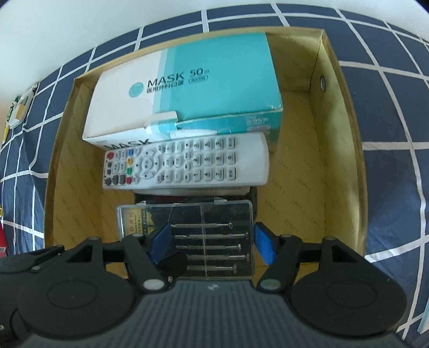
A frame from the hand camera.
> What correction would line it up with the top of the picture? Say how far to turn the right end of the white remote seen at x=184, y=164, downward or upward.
turn it down by 5°
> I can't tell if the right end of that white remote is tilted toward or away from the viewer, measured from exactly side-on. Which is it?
toward
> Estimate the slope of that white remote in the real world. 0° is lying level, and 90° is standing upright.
2°
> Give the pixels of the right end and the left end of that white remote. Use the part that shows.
x=268, y=158 and x=101, y=173
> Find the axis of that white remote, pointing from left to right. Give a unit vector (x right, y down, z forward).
x=0.97, y=-0.06, z=-0.23
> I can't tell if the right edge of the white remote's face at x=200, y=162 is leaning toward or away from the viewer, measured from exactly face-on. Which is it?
toward
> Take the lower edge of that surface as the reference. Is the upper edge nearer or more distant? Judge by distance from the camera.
more distant
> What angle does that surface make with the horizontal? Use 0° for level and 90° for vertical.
6°
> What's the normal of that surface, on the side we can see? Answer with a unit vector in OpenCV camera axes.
x=-0.23, y=-0.13, z=-0.97
